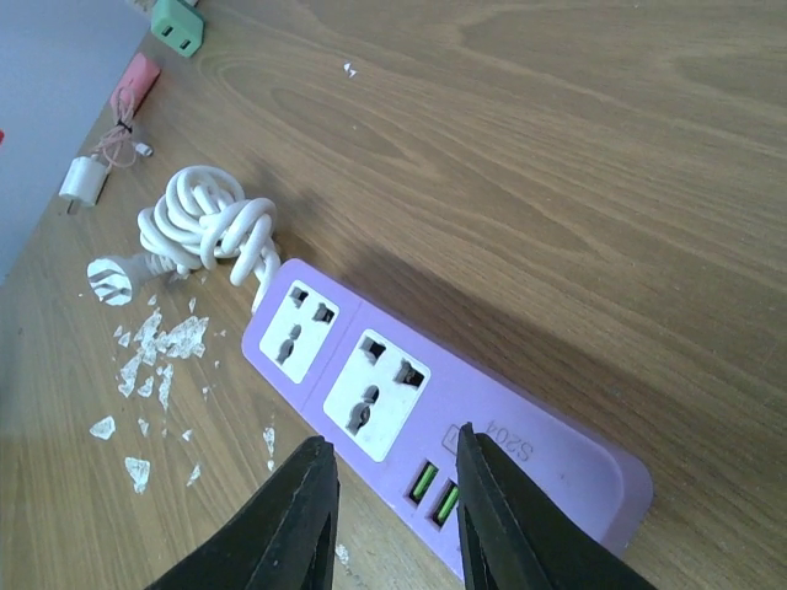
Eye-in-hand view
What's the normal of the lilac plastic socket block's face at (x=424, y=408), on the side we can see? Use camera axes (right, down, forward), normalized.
x=-0.59, y=-0.32, z=-0.74
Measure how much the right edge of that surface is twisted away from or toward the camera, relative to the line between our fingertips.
35 degrees toward
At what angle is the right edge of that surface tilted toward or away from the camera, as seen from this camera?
33 degrees toward
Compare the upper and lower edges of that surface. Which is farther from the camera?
upper
